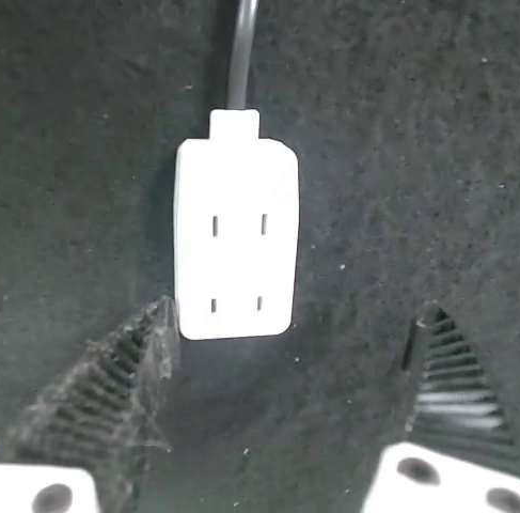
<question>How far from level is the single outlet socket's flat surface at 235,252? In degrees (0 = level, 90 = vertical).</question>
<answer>4 deg.</answer>
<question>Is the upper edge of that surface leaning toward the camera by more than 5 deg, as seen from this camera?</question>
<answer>Yes.</answer>
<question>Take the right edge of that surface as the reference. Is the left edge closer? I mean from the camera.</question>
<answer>Yes.</answer>
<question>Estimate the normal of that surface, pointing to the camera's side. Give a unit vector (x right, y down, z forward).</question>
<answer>(0.21, 0.29, -0.94)</answer>
